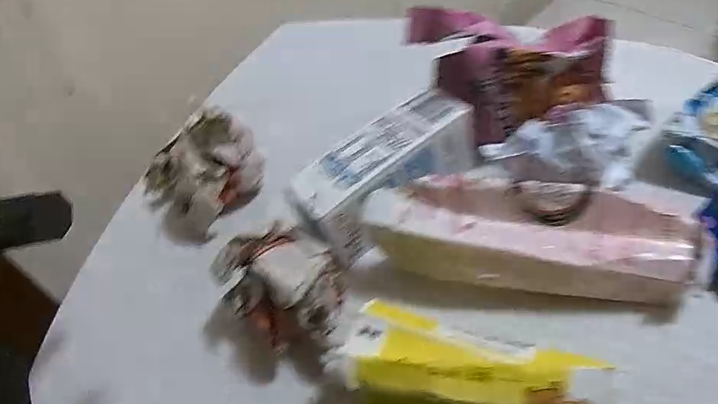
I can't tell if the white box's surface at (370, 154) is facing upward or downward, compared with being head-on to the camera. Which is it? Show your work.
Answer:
Normal (right, down, forward): [-0.22, -0.62, -0.75]
Result: up
